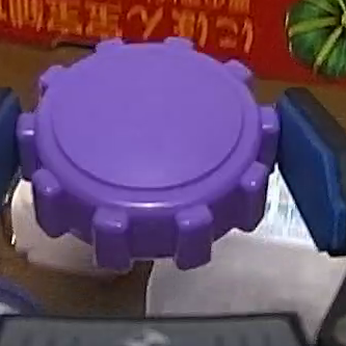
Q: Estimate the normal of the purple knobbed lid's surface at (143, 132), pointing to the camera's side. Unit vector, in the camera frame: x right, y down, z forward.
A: (0.05, -0.55, -0.83)
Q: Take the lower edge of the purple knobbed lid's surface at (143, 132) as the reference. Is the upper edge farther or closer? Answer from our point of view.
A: farther
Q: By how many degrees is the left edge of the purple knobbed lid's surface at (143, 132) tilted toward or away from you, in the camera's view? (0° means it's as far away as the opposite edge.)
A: 2° toward me
